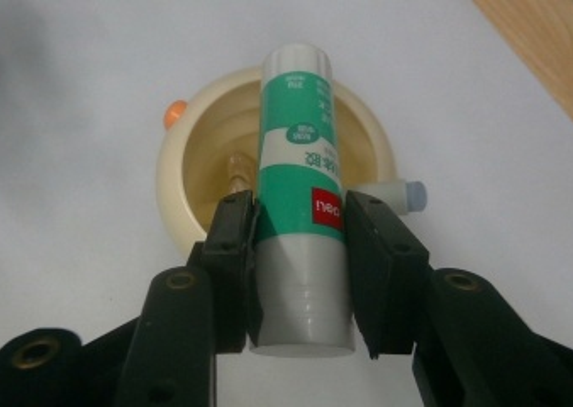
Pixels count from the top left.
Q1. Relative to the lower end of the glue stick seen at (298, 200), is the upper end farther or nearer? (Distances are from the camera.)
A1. Farther.

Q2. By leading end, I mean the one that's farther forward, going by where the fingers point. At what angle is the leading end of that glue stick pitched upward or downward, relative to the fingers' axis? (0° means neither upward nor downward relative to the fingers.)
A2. 49 deg up.

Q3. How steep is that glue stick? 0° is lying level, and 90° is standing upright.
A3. 11 deg.

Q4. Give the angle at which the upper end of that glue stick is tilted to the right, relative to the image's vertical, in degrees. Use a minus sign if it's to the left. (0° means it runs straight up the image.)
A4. -2

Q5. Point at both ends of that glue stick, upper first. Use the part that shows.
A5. (294, 44) and (302, 357)

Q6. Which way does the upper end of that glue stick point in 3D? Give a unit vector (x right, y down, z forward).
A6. [-0.01, -0.92, 0.39]

